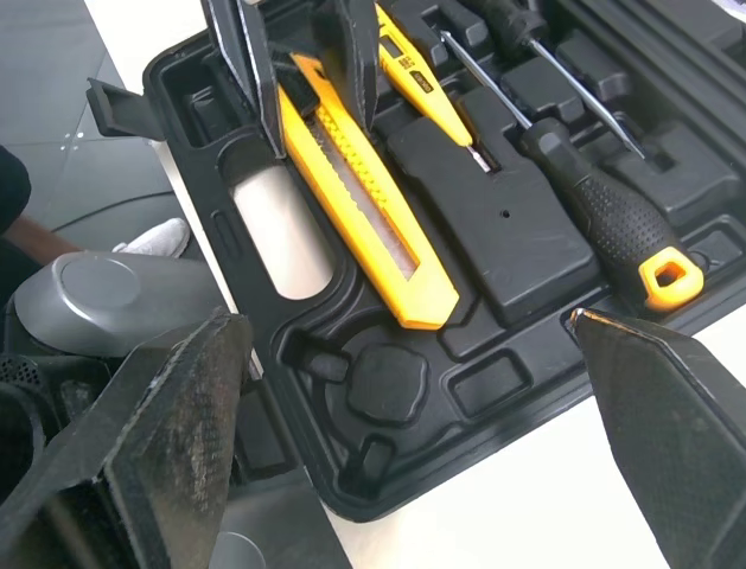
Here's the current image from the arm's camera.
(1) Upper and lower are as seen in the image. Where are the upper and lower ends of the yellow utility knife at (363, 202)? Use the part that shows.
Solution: (280, 63) and (438, 328)
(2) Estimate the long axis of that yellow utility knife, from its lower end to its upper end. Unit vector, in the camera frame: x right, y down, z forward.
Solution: x=-0.45, y=-0.82, z=0.36
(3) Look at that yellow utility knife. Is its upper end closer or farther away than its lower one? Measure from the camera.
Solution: farther away
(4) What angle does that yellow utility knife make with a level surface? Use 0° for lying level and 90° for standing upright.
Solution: 1°
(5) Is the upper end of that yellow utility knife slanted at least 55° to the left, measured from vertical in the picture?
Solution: nope
